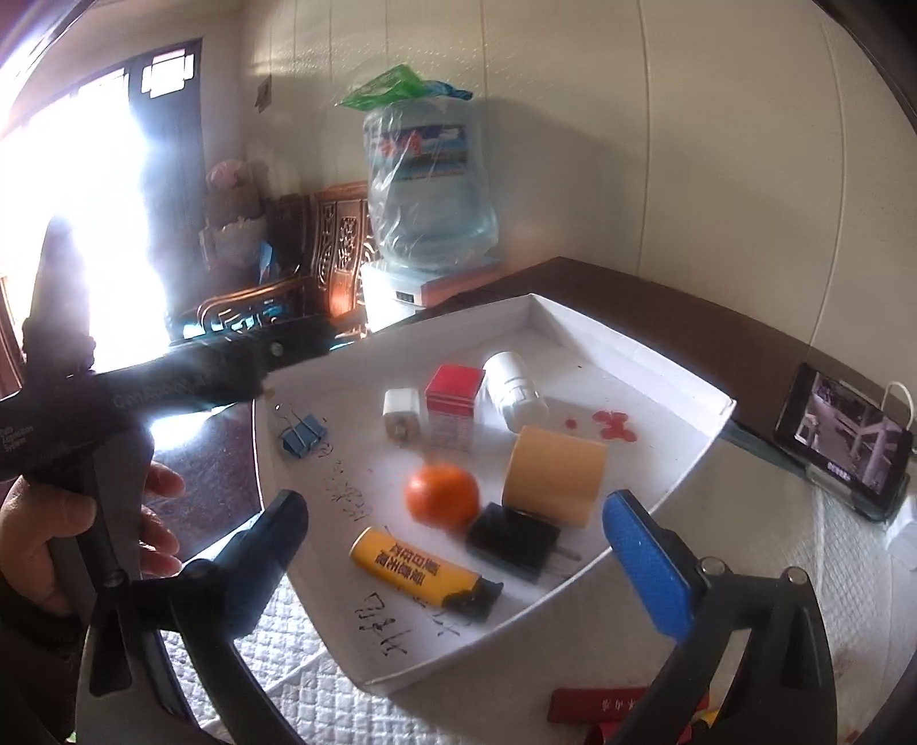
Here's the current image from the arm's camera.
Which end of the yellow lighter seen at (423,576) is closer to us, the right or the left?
The right end.
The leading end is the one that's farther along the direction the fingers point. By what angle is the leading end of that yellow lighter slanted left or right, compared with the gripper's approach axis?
Left by 64 deg.
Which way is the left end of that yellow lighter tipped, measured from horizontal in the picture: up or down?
Up.
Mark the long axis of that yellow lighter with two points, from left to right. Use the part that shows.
(355,540) and (494,607)
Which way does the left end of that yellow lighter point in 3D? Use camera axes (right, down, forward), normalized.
[-0.90, -0.24, 0.37]
